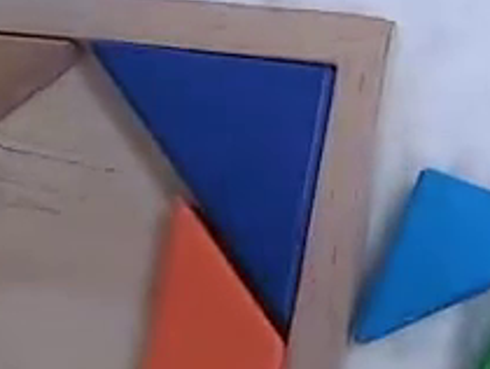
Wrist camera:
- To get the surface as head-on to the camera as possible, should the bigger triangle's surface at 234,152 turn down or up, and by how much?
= turn it down by 14°
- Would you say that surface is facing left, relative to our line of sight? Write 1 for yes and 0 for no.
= 1
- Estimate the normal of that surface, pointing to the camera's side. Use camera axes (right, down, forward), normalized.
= (-0.25, -0.20, -0.95)
